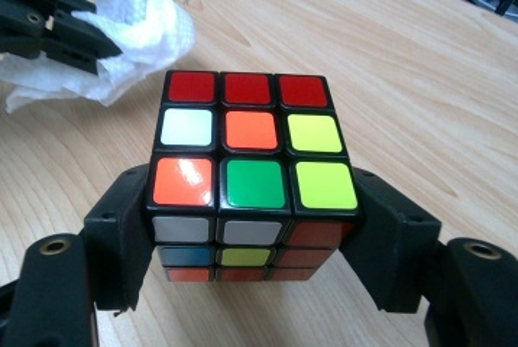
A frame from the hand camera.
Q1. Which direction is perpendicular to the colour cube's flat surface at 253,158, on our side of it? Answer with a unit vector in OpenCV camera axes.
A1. (0.16, -0.51, -0.85)

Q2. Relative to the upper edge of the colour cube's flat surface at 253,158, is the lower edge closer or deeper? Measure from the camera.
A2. Closer

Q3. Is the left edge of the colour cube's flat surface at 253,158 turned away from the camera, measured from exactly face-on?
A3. No

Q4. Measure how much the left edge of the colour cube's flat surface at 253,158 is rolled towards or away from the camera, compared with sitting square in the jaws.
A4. 2° towards the camera

